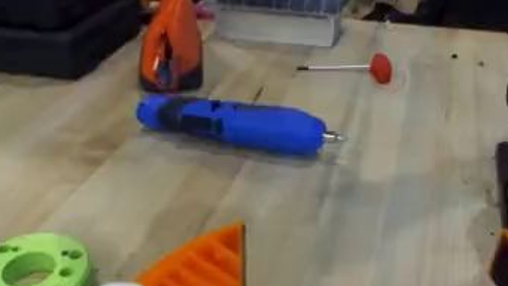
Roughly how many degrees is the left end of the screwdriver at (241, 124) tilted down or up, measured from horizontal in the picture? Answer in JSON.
{"direction": "up", "degrees": 9}
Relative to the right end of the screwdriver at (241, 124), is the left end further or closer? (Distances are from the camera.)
Further.
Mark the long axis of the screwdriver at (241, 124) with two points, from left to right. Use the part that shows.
(136, 107) and (344, 140)
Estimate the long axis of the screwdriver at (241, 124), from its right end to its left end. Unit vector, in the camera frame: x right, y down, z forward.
x=-0.94, y=-0.16, z=0.31
